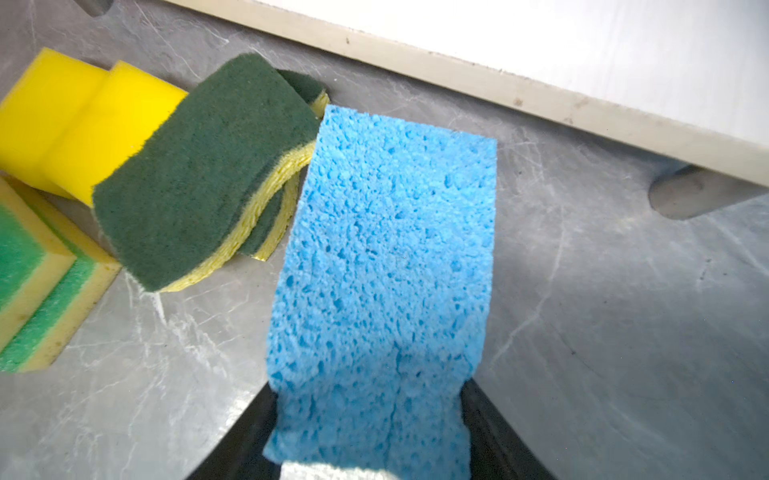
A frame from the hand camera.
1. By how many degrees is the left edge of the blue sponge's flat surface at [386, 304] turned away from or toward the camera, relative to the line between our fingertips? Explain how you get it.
Normal (right, down, forward): (0.10, -0.31, -0.94)
Line between the fingertips: (1.00, 0.00, 0.04)
Result: toward by 4 degrees
